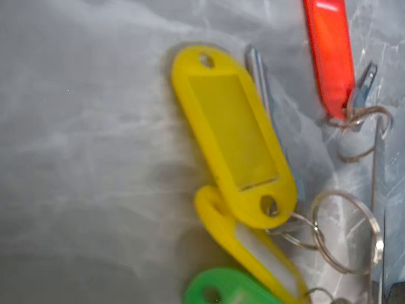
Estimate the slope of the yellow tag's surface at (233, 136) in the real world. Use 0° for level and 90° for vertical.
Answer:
16°
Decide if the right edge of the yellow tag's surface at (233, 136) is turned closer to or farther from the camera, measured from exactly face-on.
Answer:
Farther from the camera
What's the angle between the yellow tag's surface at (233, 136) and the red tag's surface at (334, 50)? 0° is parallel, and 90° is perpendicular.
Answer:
17°
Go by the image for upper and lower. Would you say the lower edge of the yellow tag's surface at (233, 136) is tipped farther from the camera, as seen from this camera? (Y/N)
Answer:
N
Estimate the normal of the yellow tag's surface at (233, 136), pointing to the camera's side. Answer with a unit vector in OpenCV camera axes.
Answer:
x=0.33, y=-0.35, z=-0.88
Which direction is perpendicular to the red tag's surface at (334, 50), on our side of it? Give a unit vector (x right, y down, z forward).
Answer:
x=0.36, y=-0.06, z=-0.93
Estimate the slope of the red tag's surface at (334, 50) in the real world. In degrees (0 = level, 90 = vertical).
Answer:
4°
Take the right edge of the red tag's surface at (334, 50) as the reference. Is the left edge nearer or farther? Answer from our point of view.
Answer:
Nearer
